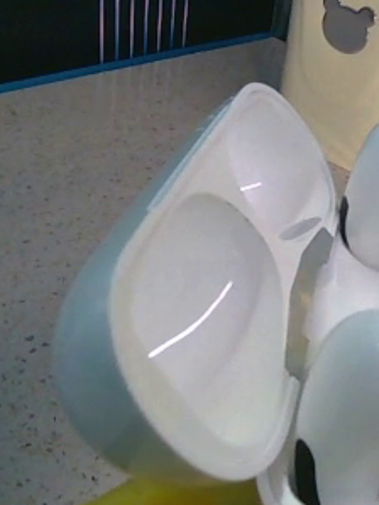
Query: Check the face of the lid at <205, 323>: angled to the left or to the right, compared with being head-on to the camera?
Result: right
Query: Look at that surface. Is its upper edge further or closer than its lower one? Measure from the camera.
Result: further
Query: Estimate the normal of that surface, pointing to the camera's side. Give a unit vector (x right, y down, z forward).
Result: [0.67, -0.52, -0.53]
